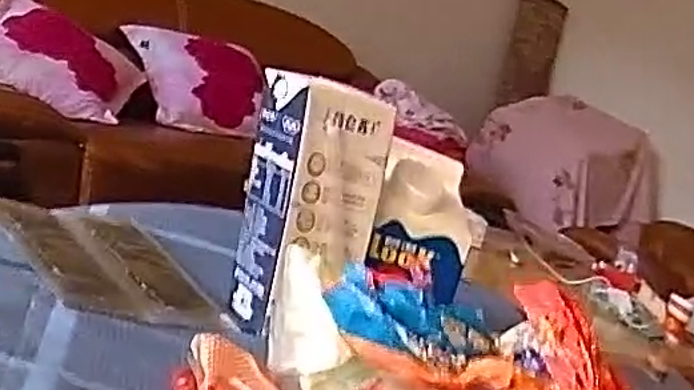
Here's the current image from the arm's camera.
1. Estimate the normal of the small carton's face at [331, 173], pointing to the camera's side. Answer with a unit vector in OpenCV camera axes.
x=0.55, y=0.30, z=-0.78
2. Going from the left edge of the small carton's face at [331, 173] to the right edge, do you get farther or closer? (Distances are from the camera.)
Farther
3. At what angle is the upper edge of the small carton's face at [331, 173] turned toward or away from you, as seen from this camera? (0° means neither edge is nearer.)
Toward by 19°
